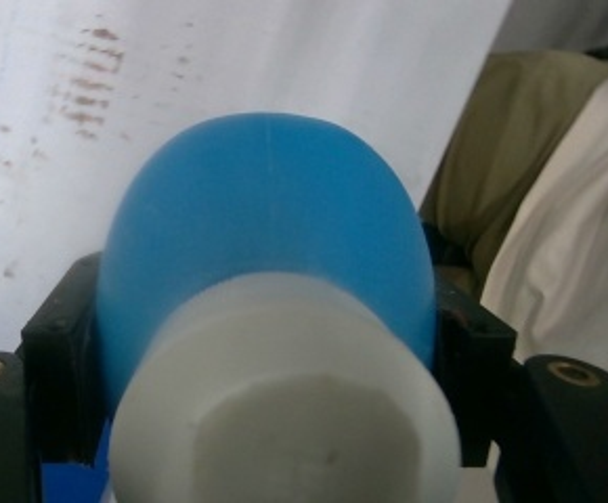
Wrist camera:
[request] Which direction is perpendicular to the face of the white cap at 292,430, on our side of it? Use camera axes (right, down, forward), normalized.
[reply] [0.22, 0.11, -0.97]
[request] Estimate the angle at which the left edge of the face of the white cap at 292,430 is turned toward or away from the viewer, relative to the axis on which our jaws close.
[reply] 0°
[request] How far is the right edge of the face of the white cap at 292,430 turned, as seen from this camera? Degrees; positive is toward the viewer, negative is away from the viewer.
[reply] -11
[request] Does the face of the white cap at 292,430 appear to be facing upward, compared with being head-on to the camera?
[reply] No
